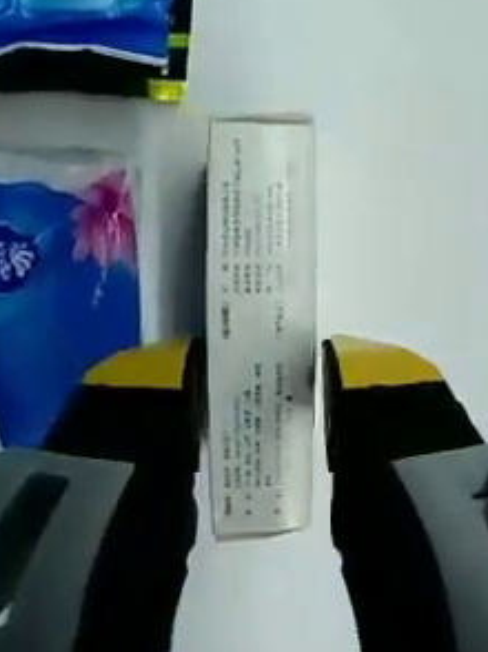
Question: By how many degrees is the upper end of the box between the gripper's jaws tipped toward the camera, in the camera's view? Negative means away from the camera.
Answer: 7

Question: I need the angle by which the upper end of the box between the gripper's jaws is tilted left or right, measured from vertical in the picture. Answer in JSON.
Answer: {"direction": "none", "degrees": 0}

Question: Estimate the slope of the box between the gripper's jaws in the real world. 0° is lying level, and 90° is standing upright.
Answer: 6 degrees

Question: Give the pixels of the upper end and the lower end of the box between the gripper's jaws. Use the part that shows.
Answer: (x=258, y=118) and (x=262, y=538)

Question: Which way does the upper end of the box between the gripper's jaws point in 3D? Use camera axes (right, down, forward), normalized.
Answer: [0.00, -1.00, -0.09]

